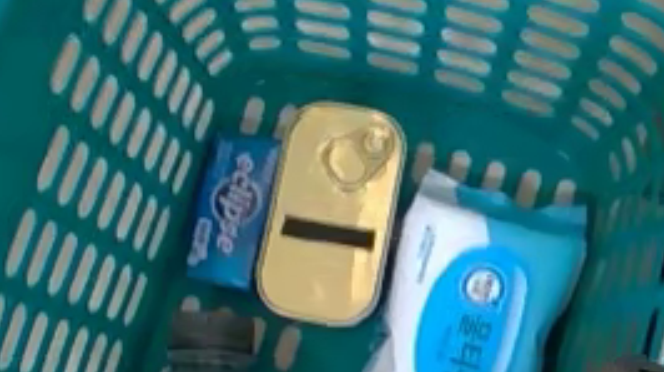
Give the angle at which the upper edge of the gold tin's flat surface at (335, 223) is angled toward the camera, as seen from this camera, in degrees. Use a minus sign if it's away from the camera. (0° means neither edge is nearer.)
-12
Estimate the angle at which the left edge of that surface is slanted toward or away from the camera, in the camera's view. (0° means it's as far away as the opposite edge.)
2 degrees away from the camera.
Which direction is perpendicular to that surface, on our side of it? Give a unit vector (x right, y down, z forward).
(-0.04, -0.25, -0.97)
